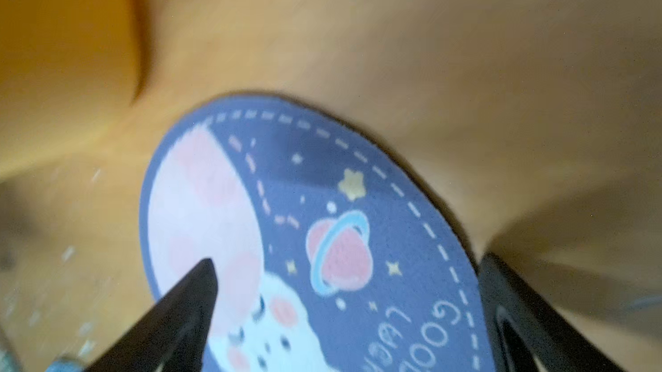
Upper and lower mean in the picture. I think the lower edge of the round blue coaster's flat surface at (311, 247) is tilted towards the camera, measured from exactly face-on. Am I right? no
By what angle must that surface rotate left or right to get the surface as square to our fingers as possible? turn it right by 23 degrees
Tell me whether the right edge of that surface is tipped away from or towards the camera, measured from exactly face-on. towards
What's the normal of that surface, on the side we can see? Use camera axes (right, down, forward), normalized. (-0.40, 0.43, -0.81)
